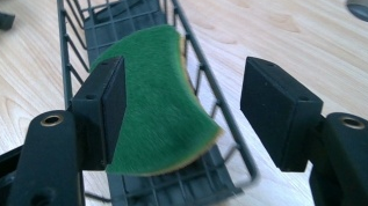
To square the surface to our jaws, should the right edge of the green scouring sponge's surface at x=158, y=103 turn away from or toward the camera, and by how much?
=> turn it away from the camera by 24 deg
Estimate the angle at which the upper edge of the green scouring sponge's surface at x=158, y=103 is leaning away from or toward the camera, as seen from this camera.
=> away from the camera by 18 deg
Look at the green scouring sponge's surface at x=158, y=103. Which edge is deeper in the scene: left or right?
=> the left edge
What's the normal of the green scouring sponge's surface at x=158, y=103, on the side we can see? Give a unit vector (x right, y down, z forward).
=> x=-0.33, y=-0.27, z=-0.90
